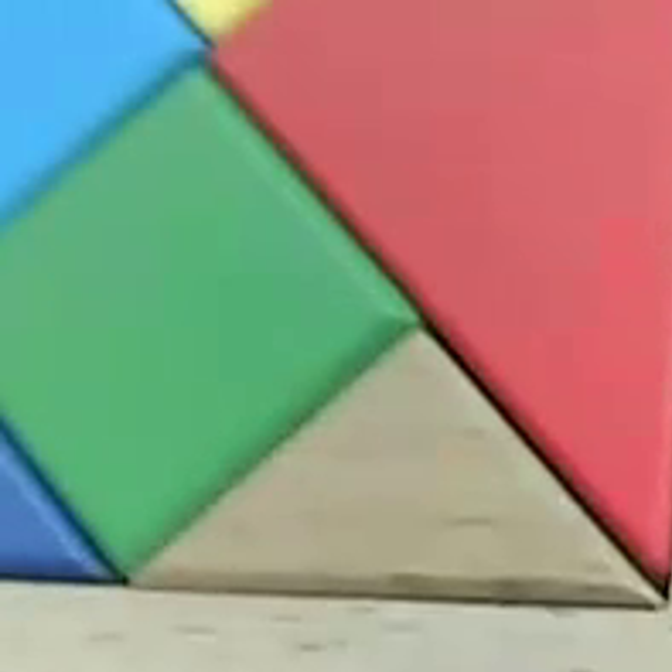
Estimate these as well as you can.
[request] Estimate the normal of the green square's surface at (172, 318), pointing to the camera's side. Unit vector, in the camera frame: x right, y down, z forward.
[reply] x=-0.50, y=-0.36, z=-0.79
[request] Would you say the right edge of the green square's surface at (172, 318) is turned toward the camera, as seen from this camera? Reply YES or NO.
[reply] YES
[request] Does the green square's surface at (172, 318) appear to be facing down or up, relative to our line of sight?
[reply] up
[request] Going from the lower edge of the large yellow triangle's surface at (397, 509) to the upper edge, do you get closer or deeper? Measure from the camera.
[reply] deeper
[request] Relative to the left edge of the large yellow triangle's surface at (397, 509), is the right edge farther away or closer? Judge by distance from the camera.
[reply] closer
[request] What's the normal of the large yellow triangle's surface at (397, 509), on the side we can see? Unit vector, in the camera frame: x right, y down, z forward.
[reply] x=-0.49, y=-0.36, z=-0.79
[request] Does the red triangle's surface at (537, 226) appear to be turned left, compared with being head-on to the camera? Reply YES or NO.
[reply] YES
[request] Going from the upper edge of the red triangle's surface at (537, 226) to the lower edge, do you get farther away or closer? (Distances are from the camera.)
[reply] closer
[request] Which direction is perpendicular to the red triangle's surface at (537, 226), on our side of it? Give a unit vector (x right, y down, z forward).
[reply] x=-0.48, y=-0.37, z=-0.80
